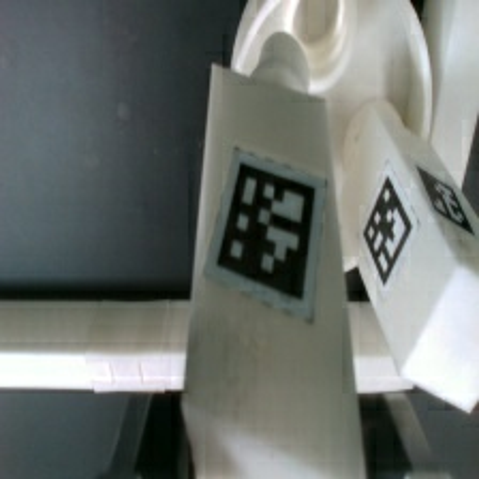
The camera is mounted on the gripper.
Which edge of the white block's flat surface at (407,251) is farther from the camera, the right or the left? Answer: The left edge
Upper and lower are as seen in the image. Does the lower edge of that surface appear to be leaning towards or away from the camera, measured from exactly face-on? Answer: Towards the camera
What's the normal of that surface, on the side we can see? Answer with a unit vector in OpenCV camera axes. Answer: [-0.93, -0.15, -0.33]
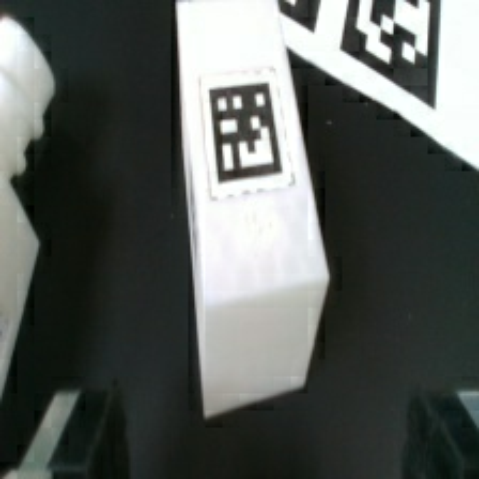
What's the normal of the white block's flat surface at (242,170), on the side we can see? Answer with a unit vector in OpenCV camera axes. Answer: [0.10, -0.46, -0.88]
